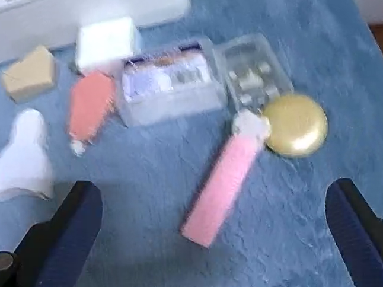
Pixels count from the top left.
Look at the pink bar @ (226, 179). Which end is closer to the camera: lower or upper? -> Lower.
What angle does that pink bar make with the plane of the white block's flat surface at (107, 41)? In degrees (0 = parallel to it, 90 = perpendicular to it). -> 4°.
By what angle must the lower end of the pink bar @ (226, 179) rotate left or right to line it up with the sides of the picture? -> Turn it 27° right.
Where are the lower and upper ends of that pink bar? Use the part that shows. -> (194, 242) and (258, 116)
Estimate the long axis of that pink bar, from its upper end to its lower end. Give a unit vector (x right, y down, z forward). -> [-0.47, 0.85, -0.26]
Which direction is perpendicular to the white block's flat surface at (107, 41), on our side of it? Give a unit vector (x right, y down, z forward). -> [-0.16, -0.43, -0.89]
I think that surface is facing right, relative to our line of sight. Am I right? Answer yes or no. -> No.
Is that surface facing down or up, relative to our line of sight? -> Up.
